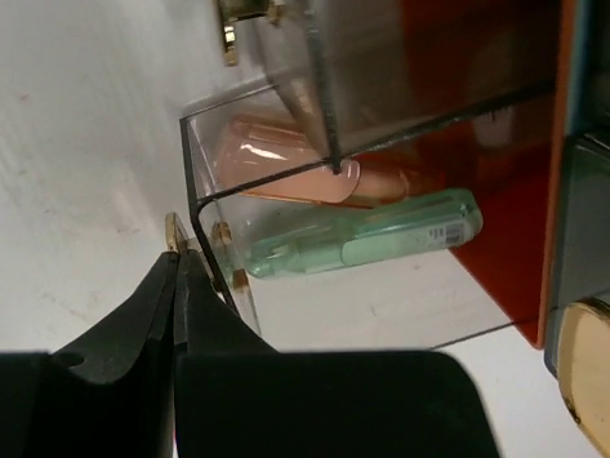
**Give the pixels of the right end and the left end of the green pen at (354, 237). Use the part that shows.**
(481, 213) and (241, 258)

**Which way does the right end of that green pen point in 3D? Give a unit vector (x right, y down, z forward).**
x=0.97, y=-0.20, z=-0.16

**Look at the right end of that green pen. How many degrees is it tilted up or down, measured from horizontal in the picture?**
11 degrees up

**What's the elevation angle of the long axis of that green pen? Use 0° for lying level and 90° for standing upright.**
18 degrees

